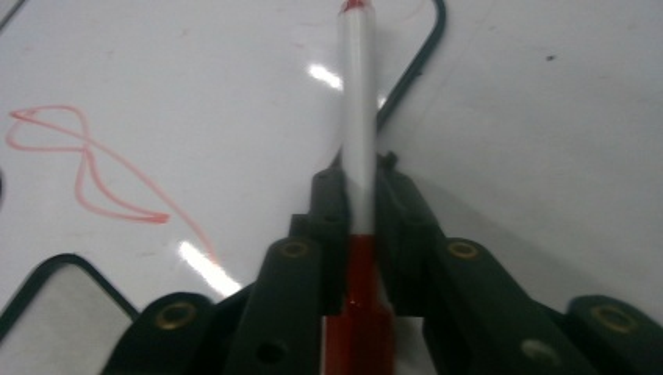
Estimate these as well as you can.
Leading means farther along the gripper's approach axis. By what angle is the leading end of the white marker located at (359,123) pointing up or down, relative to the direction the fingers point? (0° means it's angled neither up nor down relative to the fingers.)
62° up
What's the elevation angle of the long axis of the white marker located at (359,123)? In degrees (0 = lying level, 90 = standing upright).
5°
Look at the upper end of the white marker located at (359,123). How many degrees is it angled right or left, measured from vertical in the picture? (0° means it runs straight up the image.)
1° left
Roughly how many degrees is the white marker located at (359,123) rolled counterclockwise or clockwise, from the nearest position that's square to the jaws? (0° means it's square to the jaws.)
1° counterclockwise
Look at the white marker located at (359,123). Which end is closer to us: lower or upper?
The lower end
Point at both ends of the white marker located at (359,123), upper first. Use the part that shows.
(356,0) and (362,233)
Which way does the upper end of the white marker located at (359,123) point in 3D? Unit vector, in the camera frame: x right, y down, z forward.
(-0.01, -0.99, 0.17)
